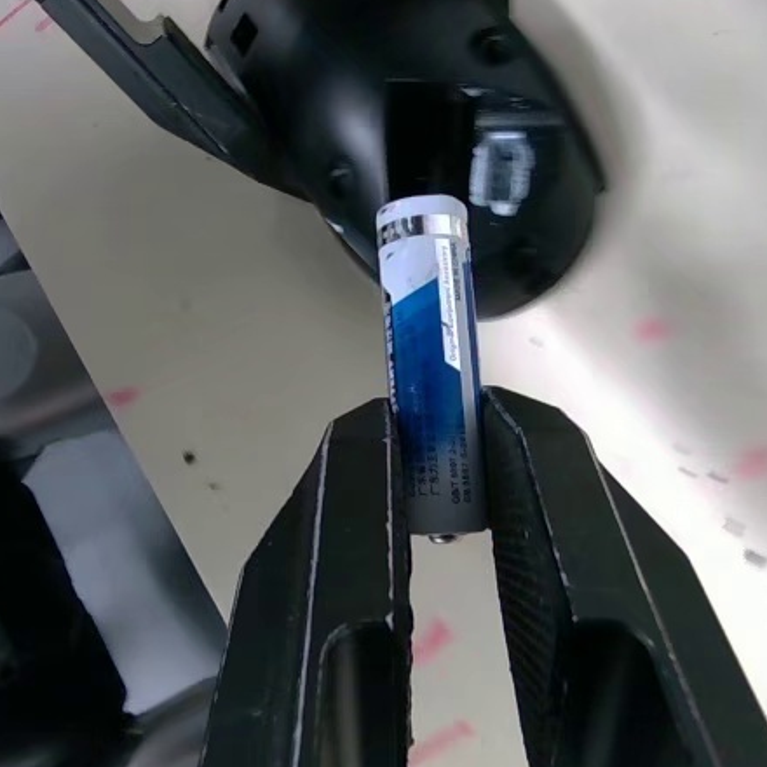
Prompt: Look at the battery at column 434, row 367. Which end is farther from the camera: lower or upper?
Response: the upper end

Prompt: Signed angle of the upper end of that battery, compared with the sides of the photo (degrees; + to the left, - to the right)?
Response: 5

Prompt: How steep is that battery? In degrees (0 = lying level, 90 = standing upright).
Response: 7 degrees

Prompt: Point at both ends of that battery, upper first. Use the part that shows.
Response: column 419, row 195 and column 448, row 539

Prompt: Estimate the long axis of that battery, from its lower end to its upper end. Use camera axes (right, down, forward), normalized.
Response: (-0.07, -0.98, 0.18)

